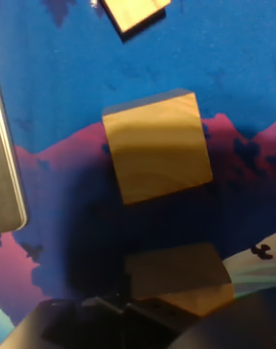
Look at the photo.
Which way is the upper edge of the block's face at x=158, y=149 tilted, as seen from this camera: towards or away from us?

Towards

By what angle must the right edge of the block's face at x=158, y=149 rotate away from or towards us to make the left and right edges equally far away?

Turn it towards us by 5 degrees

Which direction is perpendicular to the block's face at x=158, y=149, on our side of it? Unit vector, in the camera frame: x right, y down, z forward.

(0.03, 0.23, -0.97)

